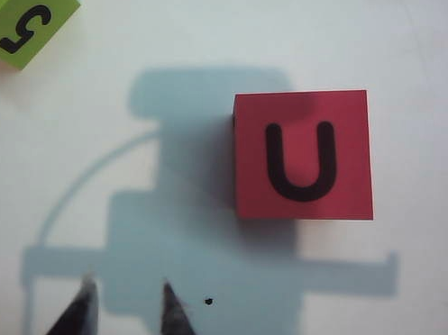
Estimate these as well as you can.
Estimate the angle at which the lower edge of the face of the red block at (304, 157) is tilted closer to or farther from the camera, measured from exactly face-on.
4° closer
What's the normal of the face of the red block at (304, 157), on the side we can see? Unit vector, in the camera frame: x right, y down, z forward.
(0.01, -0.04, -1.00)
